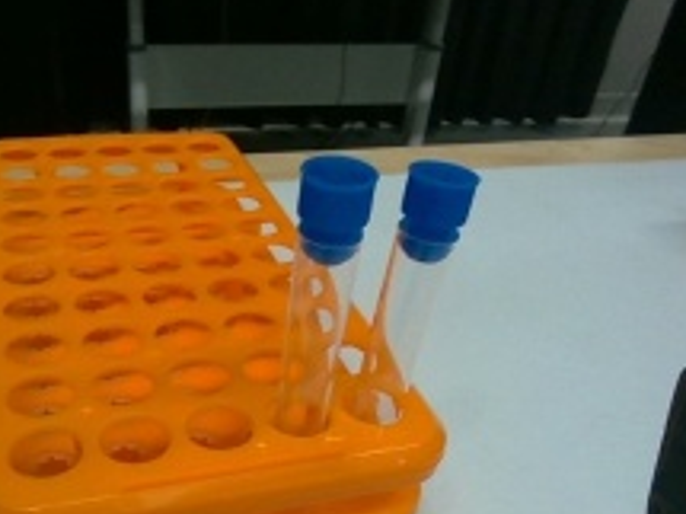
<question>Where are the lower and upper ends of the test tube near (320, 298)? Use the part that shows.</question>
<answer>(299, 435) and (341, 157)</answer>
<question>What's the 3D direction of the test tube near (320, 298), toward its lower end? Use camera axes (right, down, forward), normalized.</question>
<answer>[-0.13, 0.80, 0.59]</answer>
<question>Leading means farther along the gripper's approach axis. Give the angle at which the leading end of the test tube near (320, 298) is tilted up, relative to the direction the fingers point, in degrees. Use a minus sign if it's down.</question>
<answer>-63</answer>
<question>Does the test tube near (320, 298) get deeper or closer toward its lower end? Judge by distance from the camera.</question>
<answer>Deeper.</answer>
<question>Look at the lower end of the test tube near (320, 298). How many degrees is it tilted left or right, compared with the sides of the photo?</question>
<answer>9° left.</answer>
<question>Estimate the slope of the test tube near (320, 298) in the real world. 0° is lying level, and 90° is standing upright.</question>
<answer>82°.</answer>
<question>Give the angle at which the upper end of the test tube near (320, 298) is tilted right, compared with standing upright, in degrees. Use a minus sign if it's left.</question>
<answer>0</answer>
